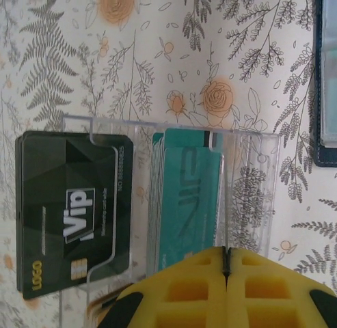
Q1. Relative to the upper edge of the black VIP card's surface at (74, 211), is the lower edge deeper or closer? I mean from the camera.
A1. deeper

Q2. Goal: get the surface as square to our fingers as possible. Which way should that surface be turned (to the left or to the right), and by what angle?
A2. turn it to the left by 43°

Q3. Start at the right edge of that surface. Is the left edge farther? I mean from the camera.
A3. no

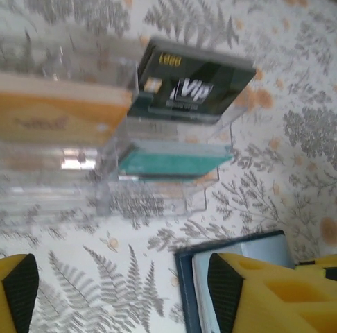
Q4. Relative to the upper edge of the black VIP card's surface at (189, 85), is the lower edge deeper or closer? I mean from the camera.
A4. deeper

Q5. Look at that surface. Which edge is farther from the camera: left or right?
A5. the right edge

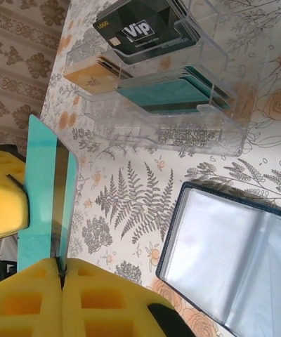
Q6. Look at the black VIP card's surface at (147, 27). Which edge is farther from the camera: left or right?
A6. the left edge

